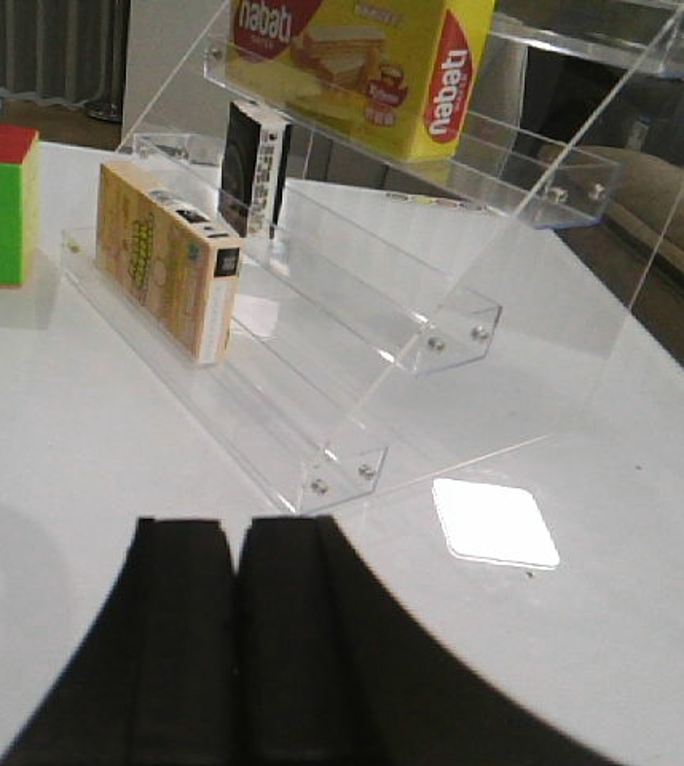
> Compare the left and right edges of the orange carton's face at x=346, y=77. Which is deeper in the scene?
The left edge.
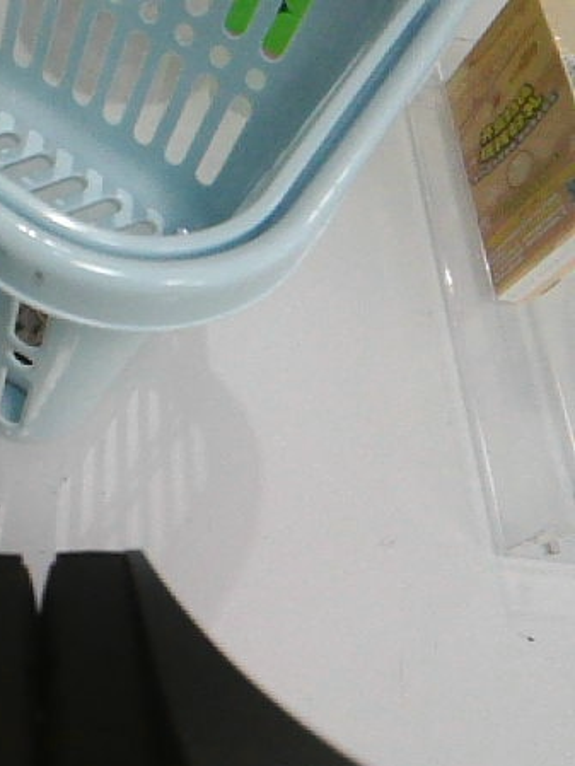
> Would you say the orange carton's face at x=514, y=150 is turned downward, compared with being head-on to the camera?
No.
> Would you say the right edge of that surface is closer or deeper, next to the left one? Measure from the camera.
Closer.
